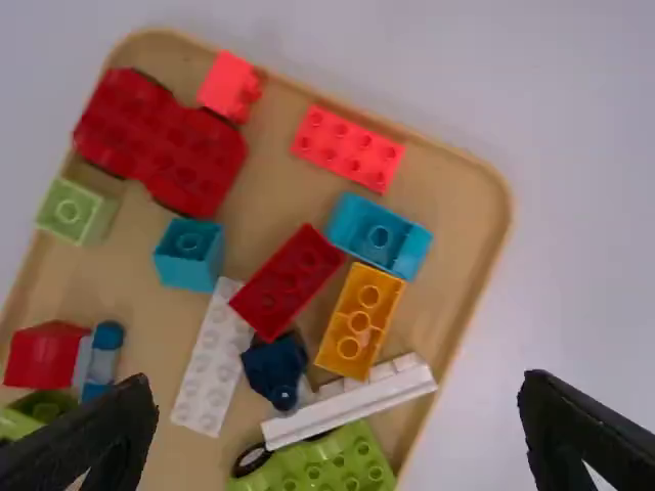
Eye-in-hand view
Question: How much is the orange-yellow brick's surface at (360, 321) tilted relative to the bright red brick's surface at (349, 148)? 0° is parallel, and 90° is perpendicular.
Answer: 2°

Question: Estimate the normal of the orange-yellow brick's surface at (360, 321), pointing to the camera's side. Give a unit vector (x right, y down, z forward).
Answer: x=-0.08, y=0.01, z=-1.00

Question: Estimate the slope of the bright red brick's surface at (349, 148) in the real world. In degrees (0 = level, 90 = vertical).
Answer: 2°

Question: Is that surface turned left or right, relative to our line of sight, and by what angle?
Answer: 0°

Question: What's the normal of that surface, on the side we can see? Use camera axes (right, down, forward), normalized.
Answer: x=-0.05, y=0.04, z=-1.00

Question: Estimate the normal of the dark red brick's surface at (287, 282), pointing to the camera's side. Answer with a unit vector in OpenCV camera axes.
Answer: x=0.10, y=-0.15, z=-0.98

